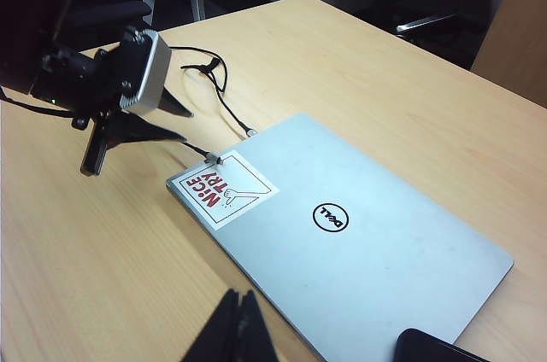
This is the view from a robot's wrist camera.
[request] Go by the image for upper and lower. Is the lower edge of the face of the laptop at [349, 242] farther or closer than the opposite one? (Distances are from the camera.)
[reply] closer
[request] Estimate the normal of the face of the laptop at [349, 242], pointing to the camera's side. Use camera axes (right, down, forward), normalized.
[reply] [0.06, -0.68, -0.73]
